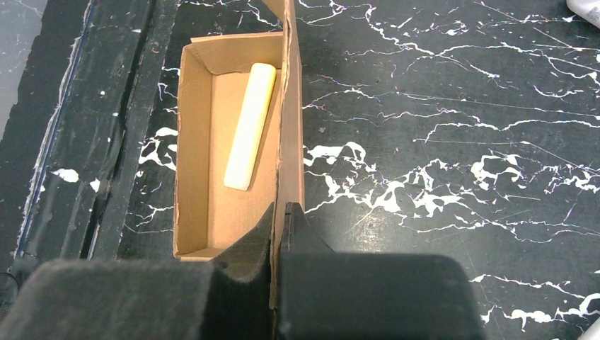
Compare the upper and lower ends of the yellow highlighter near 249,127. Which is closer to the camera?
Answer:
lower
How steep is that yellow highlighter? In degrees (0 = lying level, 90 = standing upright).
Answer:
4°
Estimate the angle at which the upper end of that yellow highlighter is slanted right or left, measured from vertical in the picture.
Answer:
right by 14°
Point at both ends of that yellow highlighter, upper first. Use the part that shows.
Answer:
266,63 and 234,188
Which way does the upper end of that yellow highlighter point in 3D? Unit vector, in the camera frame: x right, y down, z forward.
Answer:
x=0.23, y=-0.97, z=0.09
